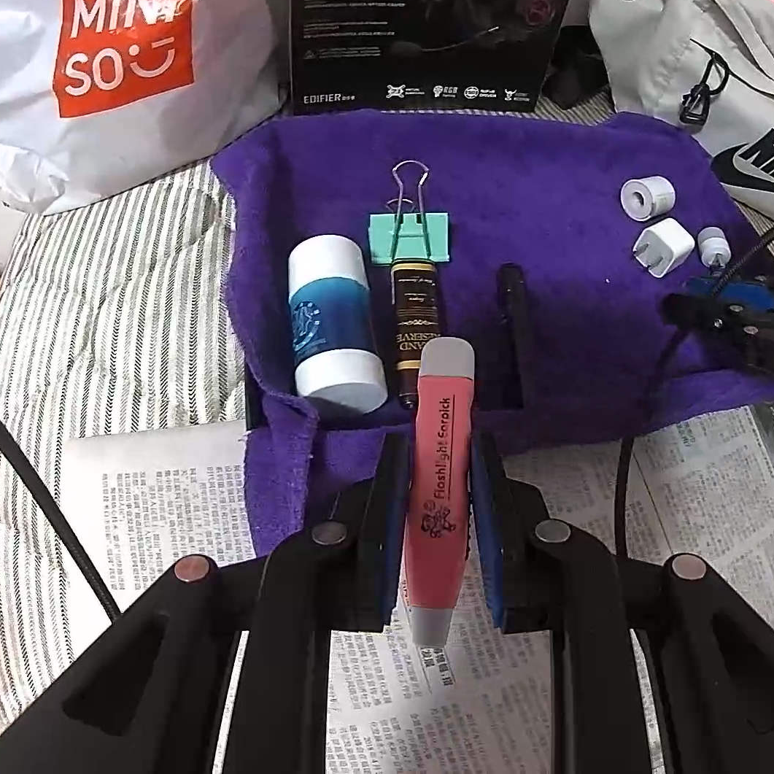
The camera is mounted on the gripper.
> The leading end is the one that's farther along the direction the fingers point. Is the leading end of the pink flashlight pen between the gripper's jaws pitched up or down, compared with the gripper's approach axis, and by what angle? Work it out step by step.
Ends: upper (449, 337); lower (428, 647)
Axis, lower to upper (right, down, forward): [0.11, -0.94, 0.32]
Fingers: [0.09, -0.38, 0.92]
Result: 48° up
